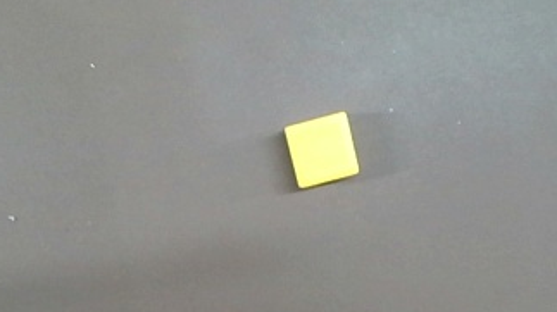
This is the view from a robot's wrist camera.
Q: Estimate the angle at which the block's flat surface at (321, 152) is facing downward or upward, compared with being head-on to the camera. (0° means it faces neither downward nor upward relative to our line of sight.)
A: 2 degrees up
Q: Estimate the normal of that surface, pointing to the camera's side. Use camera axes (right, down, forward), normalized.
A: x=-0.12, y=-0.03, z=-0.99
